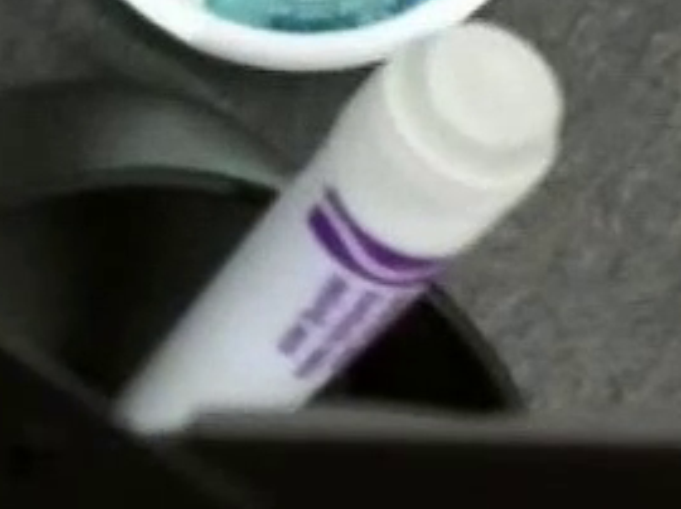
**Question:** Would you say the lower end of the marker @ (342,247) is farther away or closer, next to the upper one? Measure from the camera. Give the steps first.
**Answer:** Ends: lower (149,447); upper (534,49)
Axis, upper to lower (right, down, forward): (-0.45, 0.46, 0.76)
Result: farther away

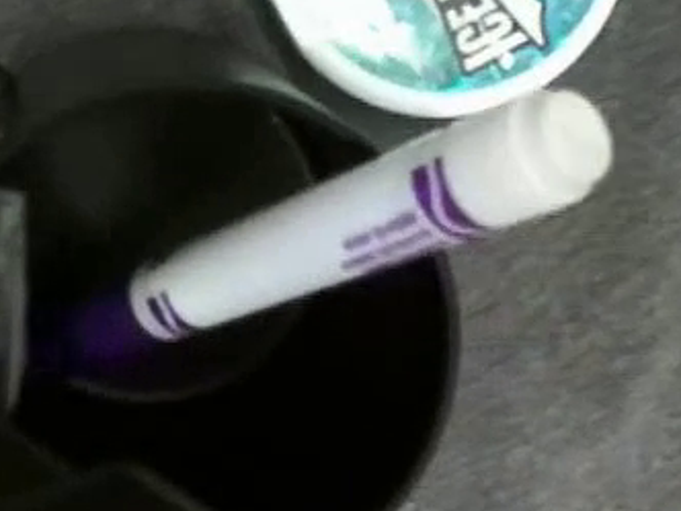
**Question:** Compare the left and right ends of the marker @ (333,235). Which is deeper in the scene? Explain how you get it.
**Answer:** Ends: left (66,345); right (606,122)
Axis, right to left (right, down, forward): (-0.63, 0.25, 0.74)
Result: left

